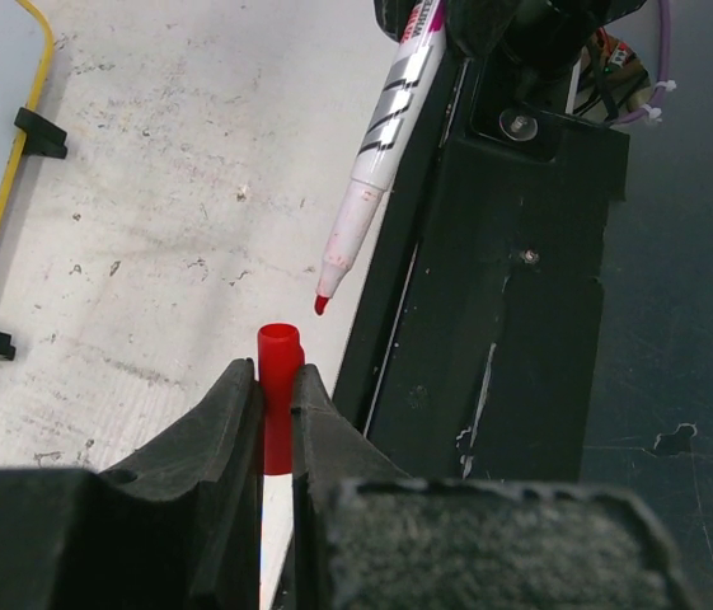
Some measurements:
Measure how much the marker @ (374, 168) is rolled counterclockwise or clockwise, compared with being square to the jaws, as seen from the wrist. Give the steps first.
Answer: Ends: upper (443, 0); lower (315, 313)
Axis, lower to upper (right, down, forward): (0.38, -0.90, -0.18)
Fingers: (-0.06, -0.77, 0.64)
Result: 25 deg clockwise
